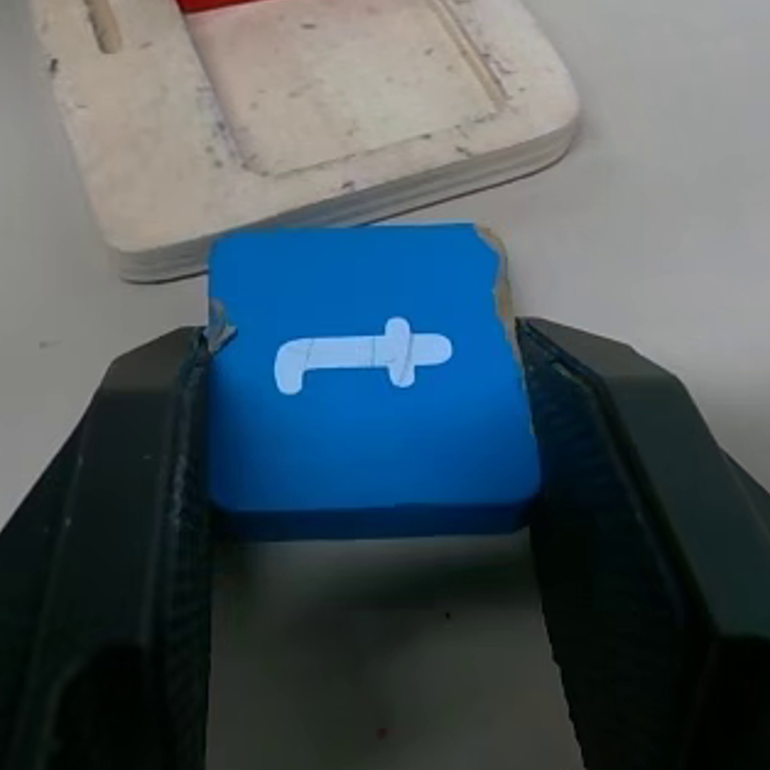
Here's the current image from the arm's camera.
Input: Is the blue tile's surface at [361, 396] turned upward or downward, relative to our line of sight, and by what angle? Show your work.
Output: Normal (right, down, forward): (0.03, -0.46, -0.89)
Result: 27 deg upward
